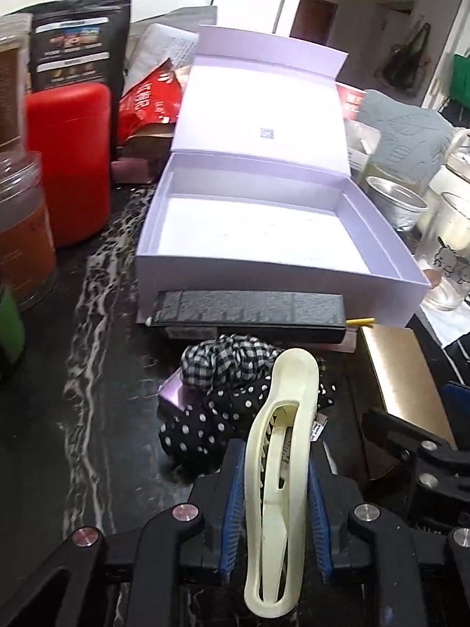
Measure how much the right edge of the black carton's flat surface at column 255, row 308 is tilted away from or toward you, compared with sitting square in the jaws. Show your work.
Normal (right, down, forward): [-0.14, -0.47, -0.87]
Line between the fingertips: [1.00, 0.00, -0.10]
Result: 3° toward me.

